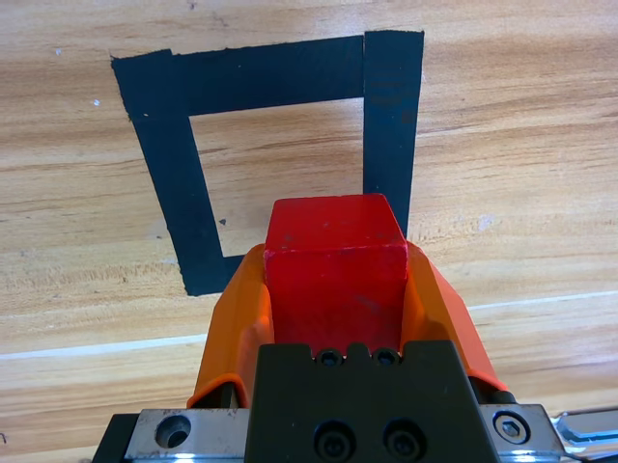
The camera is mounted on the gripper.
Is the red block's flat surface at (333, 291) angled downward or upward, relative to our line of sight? downward
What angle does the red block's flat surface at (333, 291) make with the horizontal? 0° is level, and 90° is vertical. 6 degrees
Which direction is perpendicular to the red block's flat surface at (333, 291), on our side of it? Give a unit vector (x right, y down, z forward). (0.03, 0.45, -0.89)
